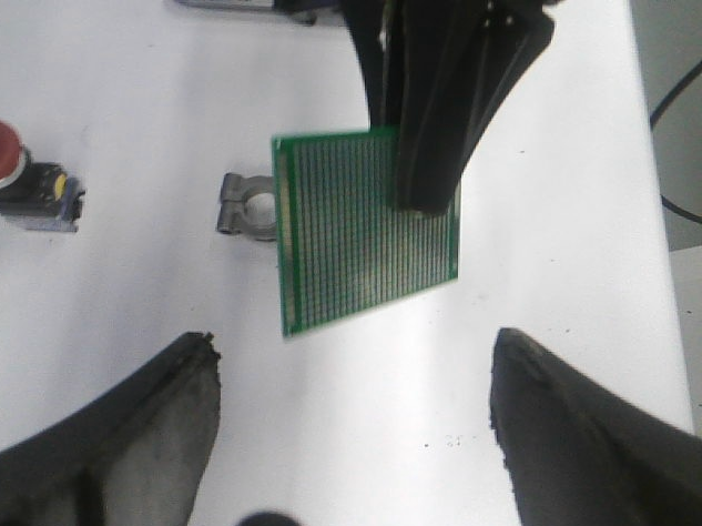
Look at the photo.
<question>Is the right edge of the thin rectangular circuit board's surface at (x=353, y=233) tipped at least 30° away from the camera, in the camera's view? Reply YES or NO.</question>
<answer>YES</answer>
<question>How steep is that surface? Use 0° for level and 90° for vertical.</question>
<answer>51°.</answer>
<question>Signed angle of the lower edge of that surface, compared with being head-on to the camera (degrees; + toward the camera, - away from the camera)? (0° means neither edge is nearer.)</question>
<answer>-15</answer>
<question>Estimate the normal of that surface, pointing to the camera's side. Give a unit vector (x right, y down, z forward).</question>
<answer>x=0.63, y=0.23, z=-0.74</answer>
